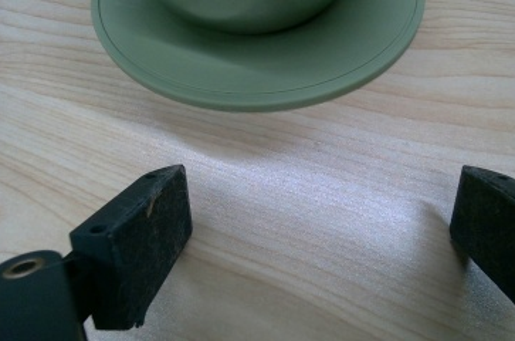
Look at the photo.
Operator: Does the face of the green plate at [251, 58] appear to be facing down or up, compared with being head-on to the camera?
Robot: up
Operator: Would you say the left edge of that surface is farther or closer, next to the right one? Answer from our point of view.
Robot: farther
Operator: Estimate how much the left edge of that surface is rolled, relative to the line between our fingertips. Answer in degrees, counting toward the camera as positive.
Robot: -1
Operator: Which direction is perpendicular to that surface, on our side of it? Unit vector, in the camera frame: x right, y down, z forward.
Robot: (-0.11, -0.42, -0.90)
